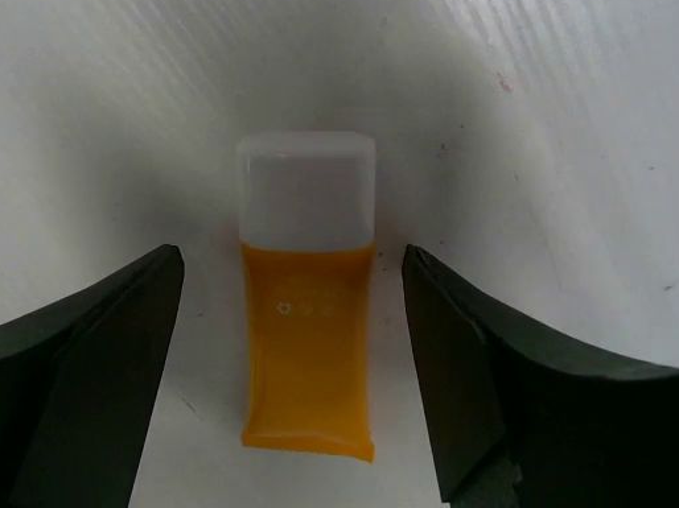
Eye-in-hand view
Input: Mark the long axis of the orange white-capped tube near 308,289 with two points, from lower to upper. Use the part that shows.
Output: 311,462 and 305,132
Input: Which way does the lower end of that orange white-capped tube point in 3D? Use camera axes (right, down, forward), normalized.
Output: x=-0.01, y=0.85, z=0.52
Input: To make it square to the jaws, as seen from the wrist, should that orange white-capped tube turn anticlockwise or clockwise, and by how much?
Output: Turn it 1 degree clockwise
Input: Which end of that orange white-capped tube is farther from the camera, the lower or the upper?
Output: Lower
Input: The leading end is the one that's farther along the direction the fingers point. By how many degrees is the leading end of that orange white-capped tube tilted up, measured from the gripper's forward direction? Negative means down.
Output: 65
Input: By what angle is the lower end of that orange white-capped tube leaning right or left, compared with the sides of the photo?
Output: 1 degree right
